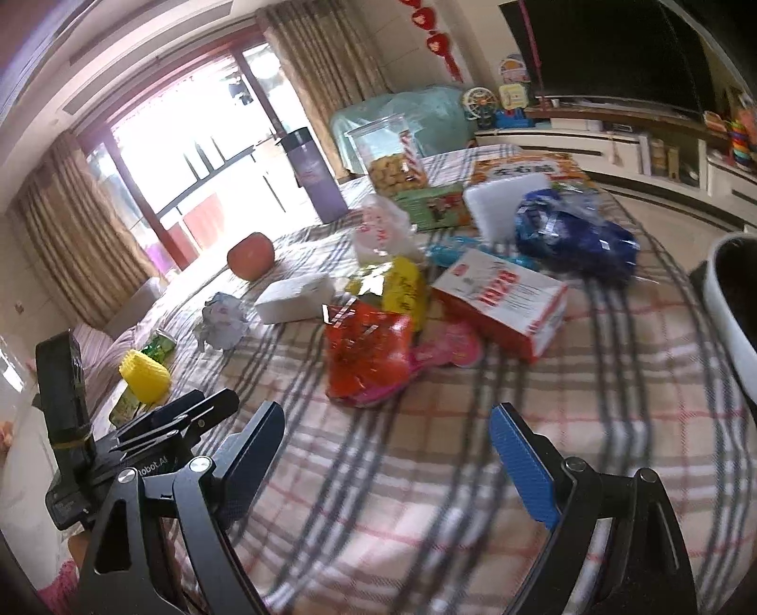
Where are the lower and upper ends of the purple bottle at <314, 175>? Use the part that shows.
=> <338, 219> and <291, 132>
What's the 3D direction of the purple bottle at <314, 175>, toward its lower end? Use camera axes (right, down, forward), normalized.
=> (0.40, 0.74, 0.53)
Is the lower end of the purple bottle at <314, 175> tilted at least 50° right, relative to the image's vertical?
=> No.
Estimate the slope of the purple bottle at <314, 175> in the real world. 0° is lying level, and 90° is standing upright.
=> 87°.
